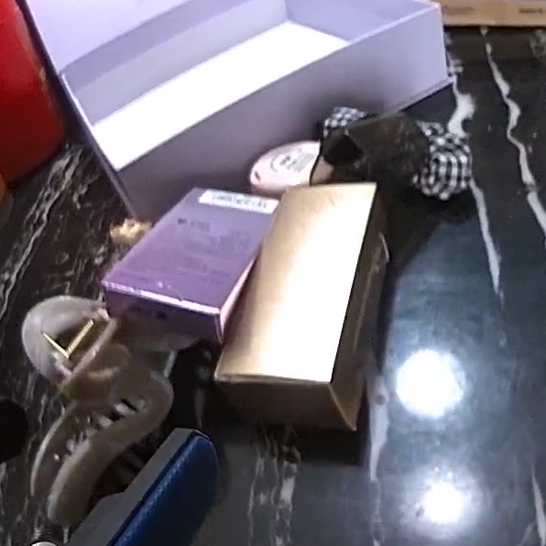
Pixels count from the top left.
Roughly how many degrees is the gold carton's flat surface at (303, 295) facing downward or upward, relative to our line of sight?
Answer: Upward by 41 degrees.
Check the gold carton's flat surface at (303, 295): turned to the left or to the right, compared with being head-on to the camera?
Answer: To the left.
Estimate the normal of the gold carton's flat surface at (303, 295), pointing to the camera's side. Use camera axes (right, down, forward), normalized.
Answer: [-0.31, -0.66, -0.68]
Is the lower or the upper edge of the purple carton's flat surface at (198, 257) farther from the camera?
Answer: The upper edge.
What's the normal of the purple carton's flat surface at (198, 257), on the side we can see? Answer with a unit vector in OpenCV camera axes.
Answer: [0.02, -0.83, -0.56]
